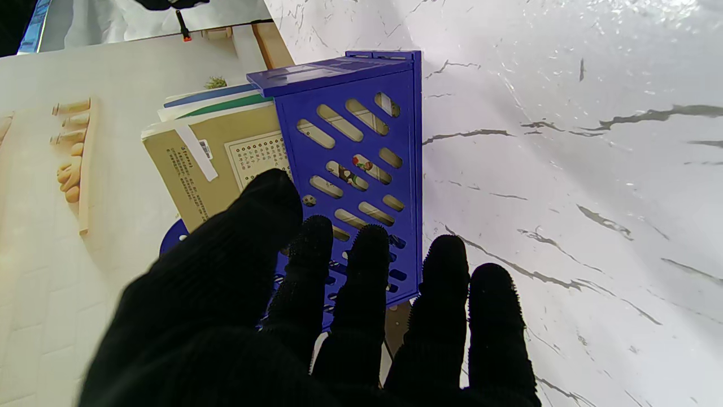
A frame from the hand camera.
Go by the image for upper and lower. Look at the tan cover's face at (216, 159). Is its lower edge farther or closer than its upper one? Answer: farther
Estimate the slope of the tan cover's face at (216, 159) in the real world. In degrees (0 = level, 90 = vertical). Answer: 90°
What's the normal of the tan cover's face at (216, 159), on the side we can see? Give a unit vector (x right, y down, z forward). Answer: x=0.39, y=0.41, z=-0.82
